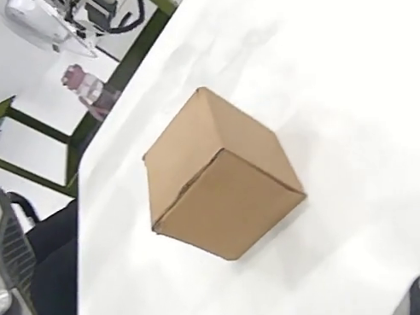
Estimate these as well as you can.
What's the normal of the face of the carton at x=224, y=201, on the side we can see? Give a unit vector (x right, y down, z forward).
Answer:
(0.12, 0.57, -0.81)
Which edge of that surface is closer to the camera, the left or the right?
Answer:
left
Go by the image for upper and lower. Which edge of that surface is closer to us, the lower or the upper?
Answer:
upper
